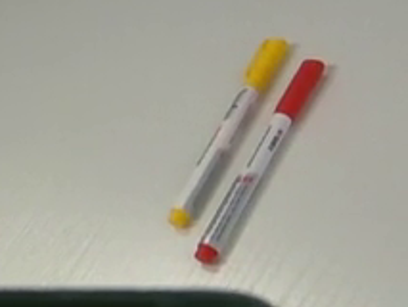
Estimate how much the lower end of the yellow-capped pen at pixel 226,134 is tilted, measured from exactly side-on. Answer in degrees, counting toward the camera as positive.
30
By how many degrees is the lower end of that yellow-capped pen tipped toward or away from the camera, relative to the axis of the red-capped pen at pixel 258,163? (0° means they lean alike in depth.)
1 deg away.
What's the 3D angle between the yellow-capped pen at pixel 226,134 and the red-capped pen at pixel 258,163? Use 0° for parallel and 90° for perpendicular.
2 deg.
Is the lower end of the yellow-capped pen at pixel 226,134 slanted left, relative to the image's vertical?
Yes.
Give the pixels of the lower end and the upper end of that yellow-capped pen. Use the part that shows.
175,226 and 280,38
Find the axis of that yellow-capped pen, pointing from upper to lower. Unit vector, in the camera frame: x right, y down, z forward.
x=-0.41, y=0.79, z=-0.46
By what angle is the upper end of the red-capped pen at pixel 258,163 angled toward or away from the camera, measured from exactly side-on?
30 deg away.
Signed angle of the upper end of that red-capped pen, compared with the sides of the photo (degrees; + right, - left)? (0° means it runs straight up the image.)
29
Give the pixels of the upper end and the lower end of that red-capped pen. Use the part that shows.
317,59 and 202,262
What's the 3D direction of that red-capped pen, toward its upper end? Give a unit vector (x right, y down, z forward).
x=0.42, y=-0.77, z=0.48
